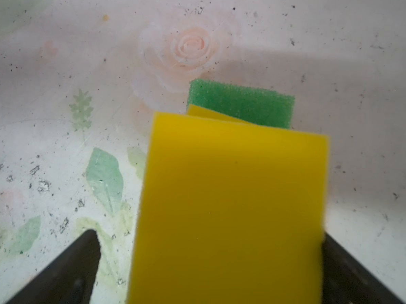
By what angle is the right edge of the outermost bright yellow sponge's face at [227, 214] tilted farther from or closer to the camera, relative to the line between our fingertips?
6° closer to the camera
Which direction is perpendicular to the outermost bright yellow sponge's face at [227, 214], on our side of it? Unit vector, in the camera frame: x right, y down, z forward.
x=-0.09, y=0.00, z=-1.00
